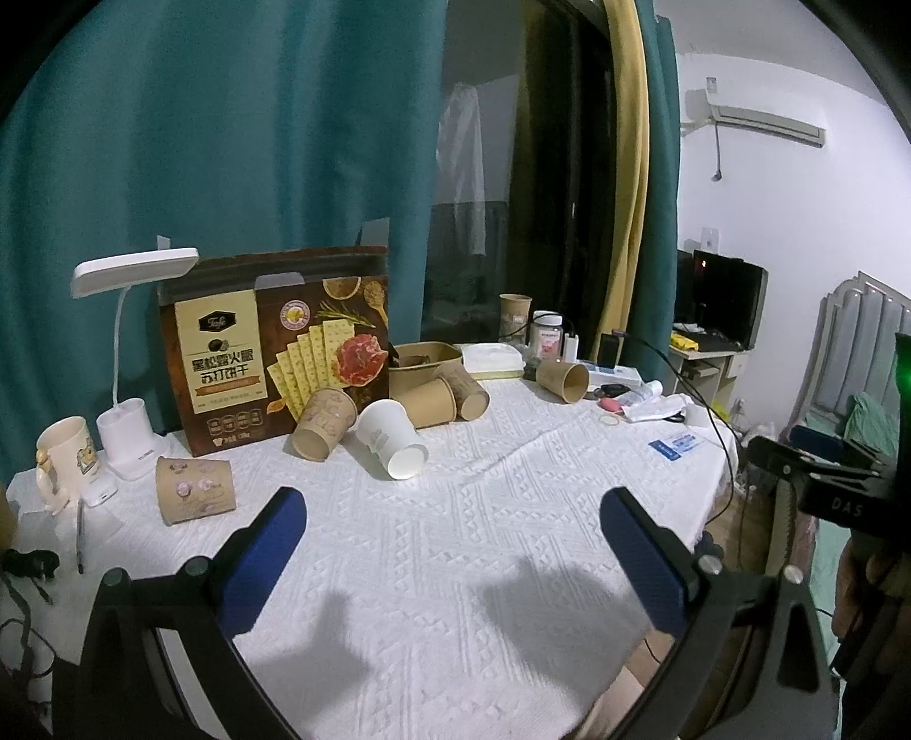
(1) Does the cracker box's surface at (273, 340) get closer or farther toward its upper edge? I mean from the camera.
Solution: Closer.
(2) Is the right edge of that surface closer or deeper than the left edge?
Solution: Deeper.
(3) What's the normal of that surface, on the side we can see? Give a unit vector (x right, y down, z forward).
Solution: (0.61, 0.29, -0.73)
